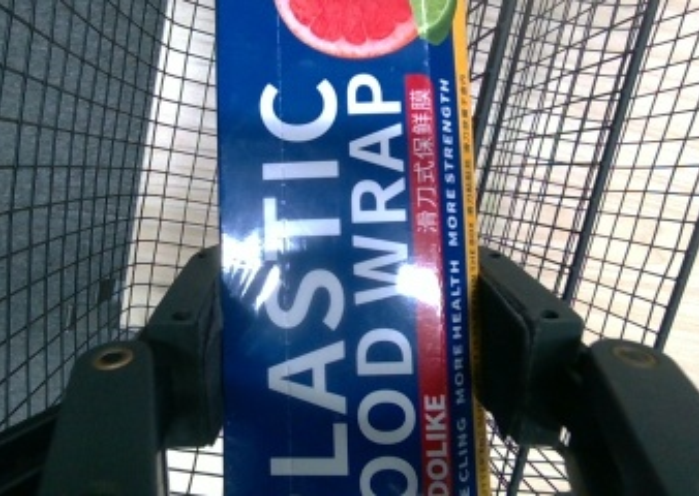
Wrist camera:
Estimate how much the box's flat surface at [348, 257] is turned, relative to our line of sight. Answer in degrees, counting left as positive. -4
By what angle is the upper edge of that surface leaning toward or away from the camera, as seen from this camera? 1 deg toward the camera
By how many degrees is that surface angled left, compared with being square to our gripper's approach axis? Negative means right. 2
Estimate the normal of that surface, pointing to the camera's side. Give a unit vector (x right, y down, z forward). [0.07, 0.01, -1.00]
